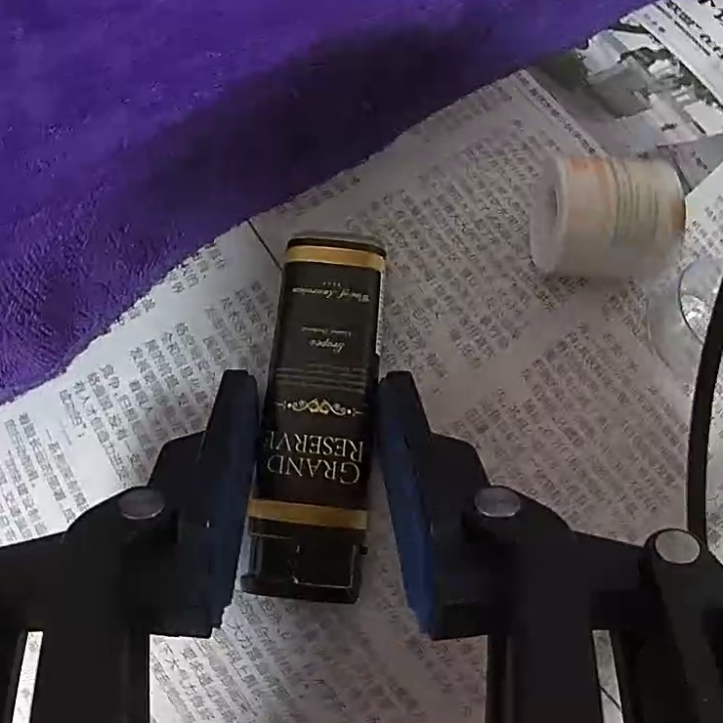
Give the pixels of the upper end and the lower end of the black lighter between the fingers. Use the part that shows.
(x=335, y=236) and (x=300, y=598)
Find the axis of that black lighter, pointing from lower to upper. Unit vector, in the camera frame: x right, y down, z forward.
[0.07, -0.96, 0.26]
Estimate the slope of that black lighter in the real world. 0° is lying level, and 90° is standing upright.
2°
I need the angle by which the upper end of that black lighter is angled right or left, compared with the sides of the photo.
right by 6°
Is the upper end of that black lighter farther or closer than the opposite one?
farther
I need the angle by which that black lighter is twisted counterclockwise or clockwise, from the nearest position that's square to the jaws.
clockwise by 7°
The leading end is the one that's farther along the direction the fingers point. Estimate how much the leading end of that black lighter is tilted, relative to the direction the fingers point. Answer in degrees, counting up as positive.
48
